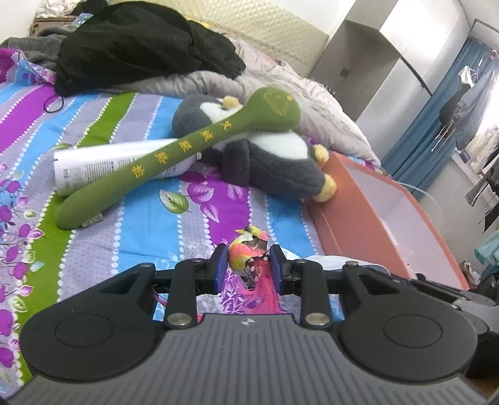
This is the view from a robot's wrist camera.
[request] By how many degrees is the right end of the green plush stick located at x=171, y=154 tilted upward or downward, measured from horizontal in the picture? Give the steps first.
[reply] Ends: right x=295, y=98; left x=56, y=225
Result: 28° upward.
